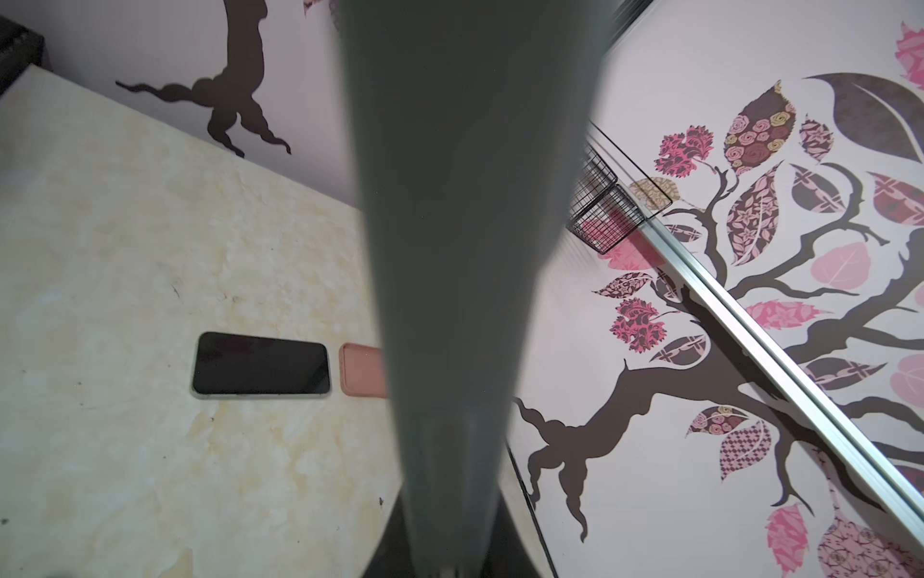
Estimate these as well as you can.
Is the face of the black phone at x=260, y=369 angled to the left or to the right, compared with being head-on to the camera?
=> to the right
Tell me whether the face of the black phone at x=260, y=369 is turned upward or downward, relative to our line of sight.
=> upward
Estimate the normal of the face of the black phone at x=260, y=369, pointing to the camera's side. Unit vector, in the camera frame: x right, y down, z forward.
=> [0.67, -0.60, -0.44]
